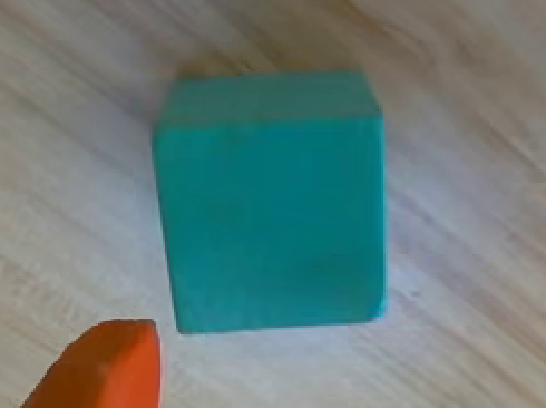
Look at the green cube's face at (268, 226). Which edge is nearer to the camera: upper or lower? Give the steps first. Normal (right, down, forward): x=0.02, y=0.32, z=-0.95
Result: Upper.
